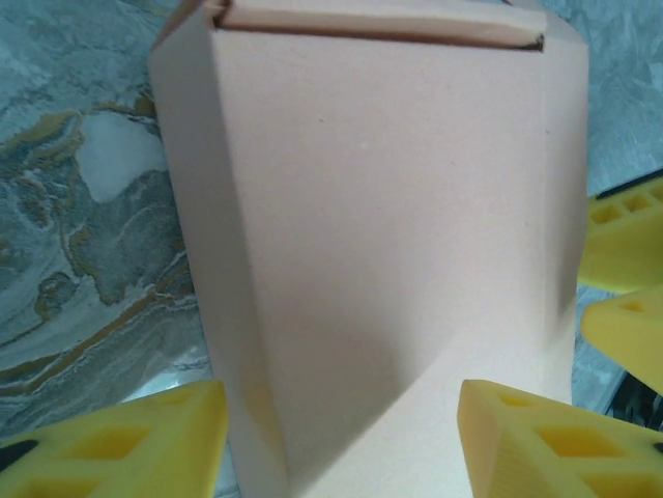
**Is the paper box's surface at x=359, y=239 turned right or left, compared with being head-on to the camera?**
Right

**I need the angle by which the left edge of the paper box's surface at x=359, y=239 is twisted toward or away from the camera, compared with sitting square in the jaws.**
36 degrees toward the camera

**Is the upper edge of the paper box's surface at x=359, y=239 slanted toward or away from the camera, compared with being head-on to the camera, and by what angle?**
9 degrees toward the camera

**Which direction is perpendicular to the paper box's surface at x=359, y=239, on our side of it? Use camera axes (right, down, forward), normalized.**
(0.56, 0.14, -0.82)

